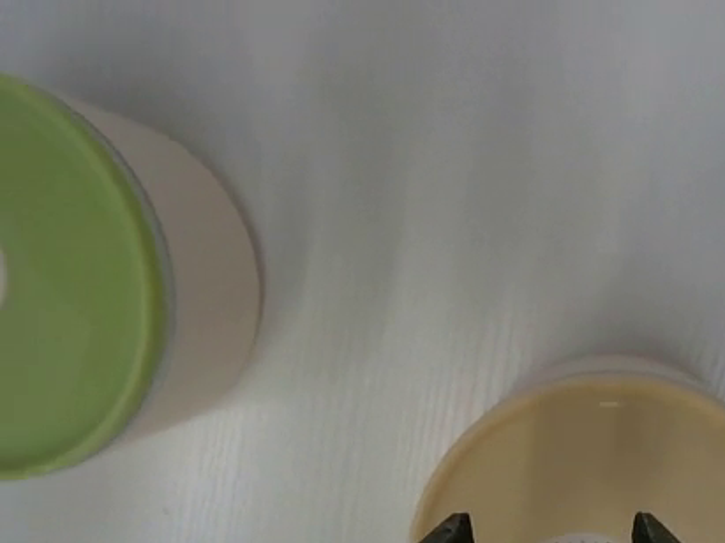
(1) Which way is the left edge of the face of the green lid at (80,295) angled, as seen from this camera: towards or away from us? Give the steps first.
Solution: Normal (right, down, forward): (-0.39, 0.01, -0.92)
Result: Away from us.
